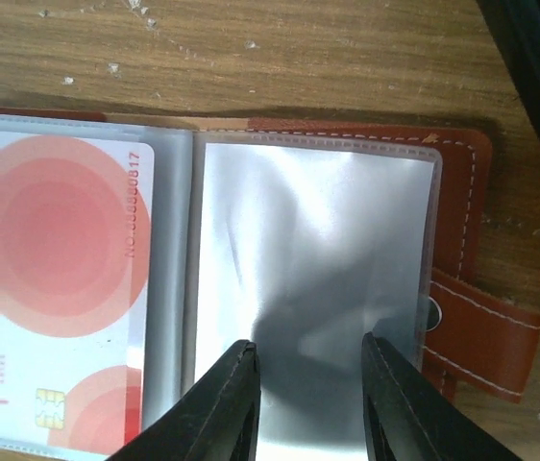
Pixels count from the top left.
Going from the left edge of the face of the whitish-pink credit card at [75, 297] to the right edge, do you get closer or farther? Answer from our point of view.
closer

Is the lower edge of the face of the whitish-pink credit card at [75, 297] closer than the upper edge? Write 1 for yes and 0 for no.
0

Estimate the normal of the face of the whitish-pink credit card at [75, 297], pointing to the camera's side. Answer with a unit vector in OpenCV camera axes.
[-0.25, 0.08, -0.97]

